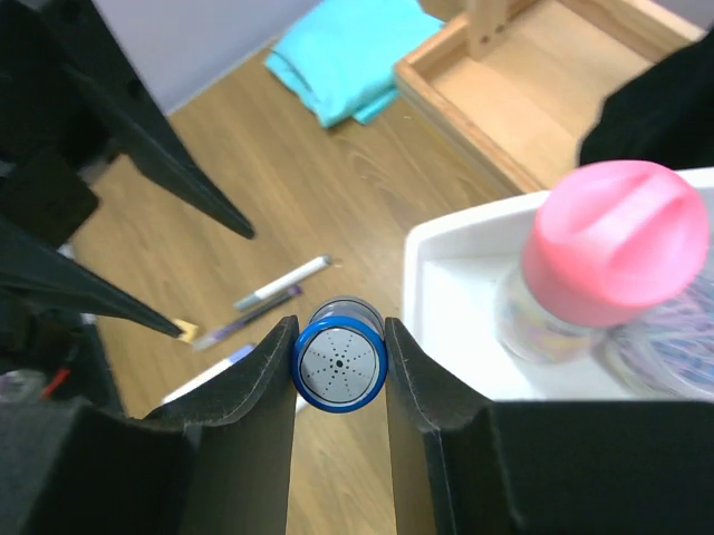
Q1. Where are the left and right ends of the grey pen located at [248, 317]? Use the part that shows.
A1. [194, 349] and [300, 287]

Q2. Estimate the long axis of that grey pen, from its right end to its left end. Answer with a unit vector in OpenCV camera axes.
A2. [-0.86, 0.51, 0.05]

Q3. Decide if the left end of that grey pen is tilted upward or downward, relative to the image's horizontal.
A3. down

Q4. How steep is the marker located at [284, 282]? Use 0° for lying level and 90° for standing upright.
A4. 2°

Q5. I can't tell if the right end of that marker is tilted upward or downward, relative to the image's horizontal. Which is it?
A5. up

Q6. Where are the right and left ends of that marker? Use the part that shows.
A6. [331, 257] and [235, 308]

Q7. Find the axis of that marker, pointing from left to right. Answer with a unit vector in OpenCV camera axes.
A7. [0.88, -0.46, -0.07]

